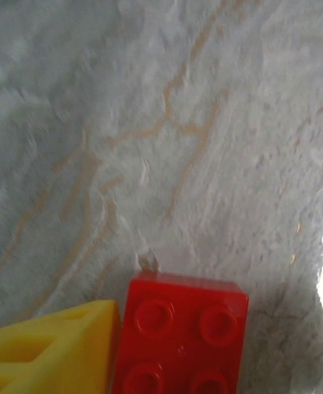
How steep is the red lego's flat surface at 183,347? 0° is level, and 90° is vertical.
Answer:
2°
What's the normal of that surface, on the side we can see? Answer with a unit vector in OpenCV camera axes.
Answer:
x=-0.09, y=-0.07, z=-0.99
